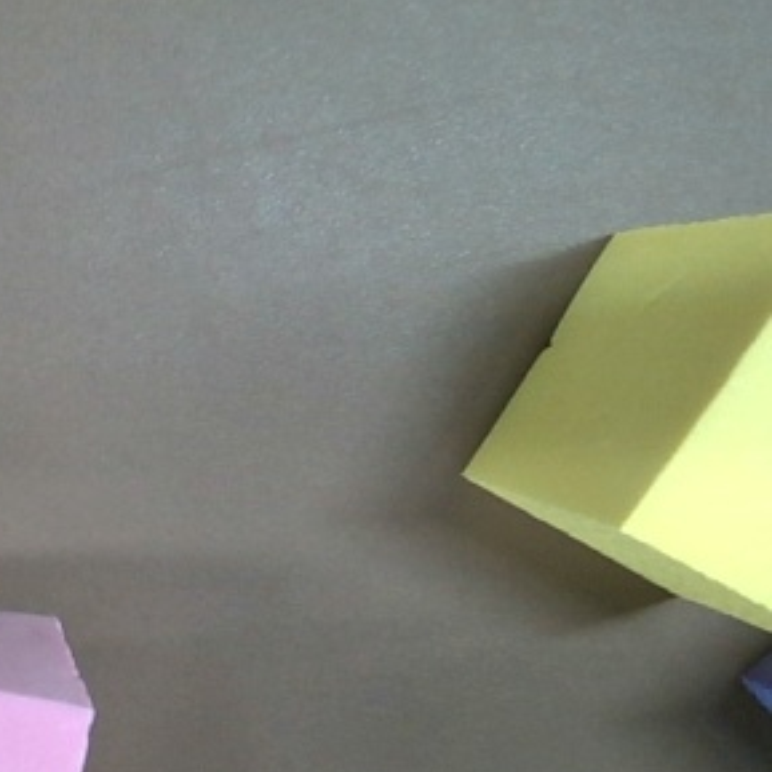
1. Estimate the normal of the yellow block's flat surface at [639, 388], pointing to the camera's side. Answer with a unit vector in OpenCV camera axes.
(-0.78, -0.49, -0.40)
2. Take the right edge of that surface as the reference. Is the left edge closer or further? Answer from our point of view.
further
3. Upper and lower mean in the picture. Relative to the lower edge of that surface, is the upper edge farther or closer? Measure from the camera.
farther
